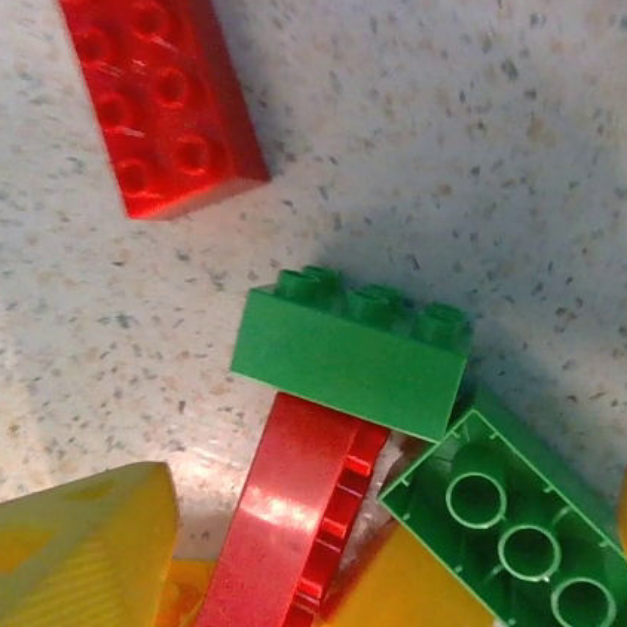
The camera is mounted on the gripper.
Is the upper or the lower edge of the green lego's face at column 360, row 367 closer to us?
Upper

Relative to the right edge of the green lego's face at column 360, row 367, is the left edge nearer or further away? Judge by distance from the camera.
Further away

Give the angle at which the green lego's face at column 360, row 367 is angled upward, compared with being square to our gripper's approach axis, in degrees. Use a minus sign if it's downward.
23

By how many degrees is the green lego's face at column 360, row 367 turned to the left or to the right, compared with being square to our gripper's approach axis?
11 degrees left

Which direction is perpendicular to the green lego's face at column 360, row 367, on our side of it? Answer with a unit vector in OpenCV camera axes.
x=-0.31, y=0.11, z=-0.94

